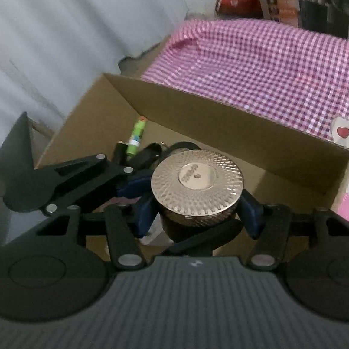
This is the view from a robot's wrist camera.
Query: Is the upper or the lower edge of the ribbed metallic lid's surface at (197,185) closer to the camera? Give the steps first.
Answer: Normal (right, down, forward): (-0.08, -0.68, -0.73)
Result: lower
